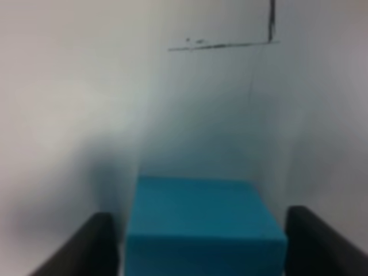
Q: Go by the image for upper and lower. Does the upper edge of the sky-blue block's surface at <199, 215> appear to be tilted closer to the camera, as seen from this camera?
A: no
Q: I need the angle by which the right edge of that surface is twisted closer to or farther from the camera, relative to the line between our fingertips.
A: farther from the camera by 2 degrees
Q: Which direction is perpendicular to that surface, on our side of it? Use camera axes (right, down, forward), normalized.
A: [0.05, -0.96, -0.26]
